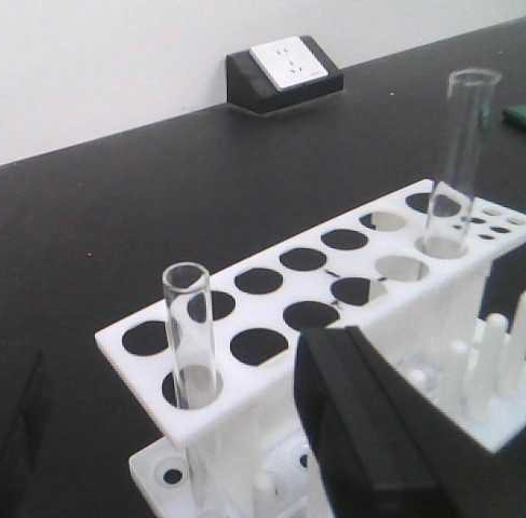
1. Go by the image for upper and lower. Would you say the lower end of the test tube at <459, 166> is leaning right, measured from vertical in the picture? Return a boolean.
False
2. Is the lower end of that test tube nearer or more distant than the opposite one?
More distant
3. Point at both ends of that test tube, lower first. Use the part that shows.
<439, 258> and <480, 68>
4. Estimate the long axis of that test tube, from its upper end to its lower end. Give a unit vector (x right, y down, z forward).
(0.01, 0.79, 0.62)
